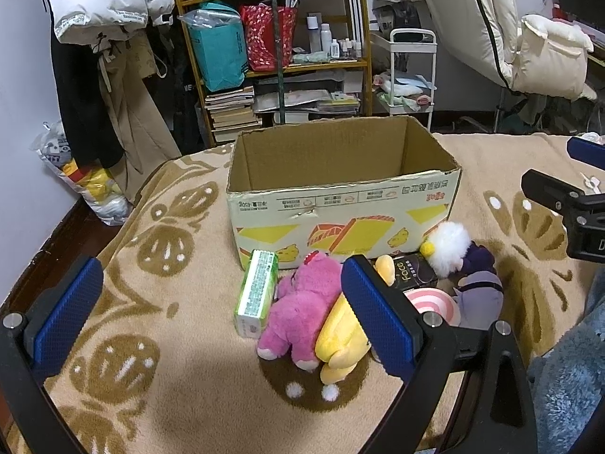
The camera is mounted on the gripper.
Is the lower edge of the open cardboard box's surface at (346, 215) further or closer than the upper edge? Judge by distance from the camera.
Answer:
further
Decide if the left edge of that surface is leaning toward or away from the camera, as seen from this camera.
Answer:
toward
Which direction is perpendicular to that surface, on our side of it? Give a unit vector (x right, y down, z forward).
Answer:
[0.11, 0.70, -0.71]
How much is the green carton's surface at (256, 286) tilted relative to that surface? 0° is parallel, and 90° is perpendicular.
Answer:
86 deg
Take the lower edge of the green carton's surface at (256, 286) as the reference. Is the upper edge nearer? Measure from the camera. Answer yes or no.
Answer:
no
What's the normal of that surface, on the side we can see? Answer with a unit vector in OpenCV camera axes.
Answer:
[0.12, -0.66, -0.74]
